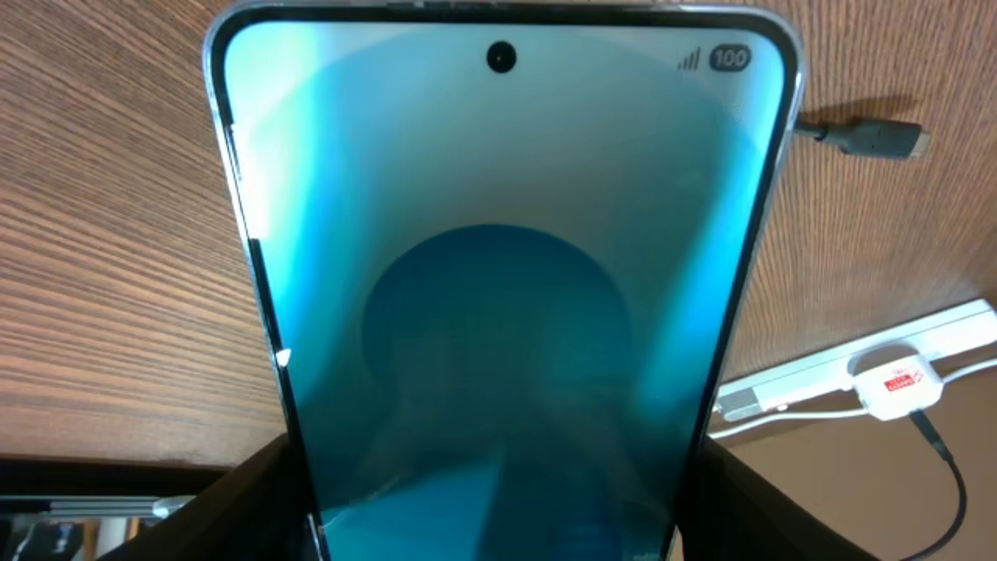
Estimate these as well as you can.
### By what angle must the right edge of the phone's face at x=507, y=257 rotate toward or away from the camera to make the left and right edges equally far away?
0°

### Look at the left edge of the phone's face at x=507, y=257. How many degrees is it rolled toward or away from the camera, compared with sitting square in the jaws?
Away from the camera by 1°

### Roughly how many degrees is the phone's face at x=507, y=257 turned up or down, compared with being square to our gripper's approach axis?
Up by 2°

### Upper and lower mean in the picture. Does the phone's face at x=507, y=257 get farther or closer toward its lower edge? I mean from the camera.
Farther

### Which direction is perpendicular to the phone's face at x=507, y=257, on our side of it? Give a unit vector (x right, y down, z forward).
(-0.02, 0.40, -0.92)

